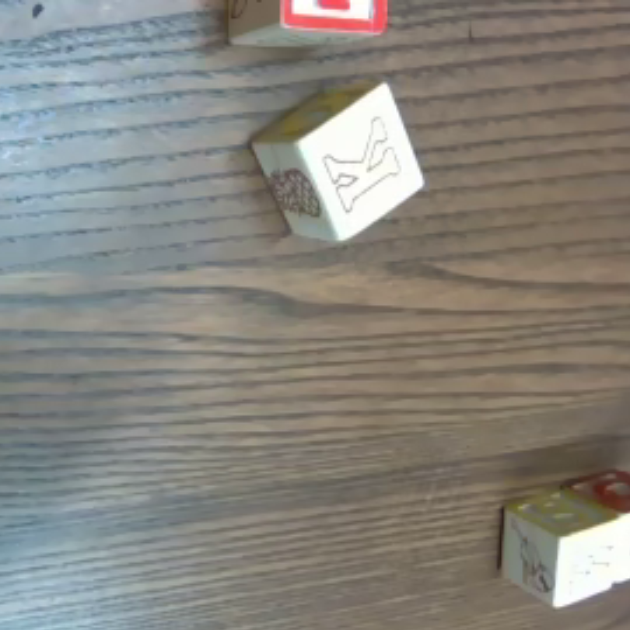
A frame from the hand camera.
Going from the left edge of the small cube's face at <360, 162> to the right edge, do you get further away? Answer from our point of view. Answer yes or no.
yes

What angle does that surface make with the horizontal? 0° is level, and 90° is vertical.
1°

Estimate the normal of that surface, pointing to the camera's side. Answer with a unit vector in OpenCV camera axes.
[0.50, 0.19, -0.85]

